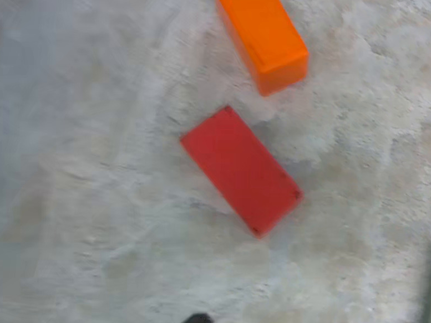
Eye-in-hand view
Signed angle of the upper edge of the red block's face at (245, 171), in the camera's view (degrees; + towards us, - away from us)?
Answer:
-17
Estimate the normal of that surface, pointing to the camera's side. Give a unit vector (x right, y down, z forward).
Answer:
(-0.18, -0.32, -0.93)
